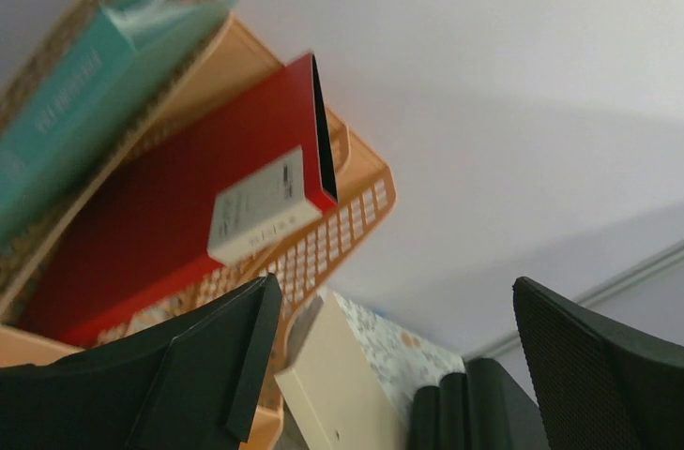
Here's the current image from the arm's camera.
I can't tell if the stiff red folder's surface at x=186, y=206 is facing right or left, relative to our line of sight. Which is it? left
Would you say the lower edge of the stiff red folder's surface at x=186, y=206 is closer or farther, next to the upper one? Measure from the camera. closer
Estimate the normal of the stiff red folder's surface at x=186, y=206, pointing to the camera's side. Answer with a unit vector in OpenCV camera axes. (-0.52, -0.55, -0.65)
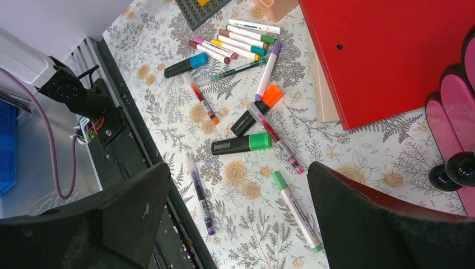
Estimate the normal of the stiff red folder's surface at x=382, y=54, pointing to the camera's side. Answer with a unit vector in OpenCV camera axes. (-0.20, 0.01, -0.98)
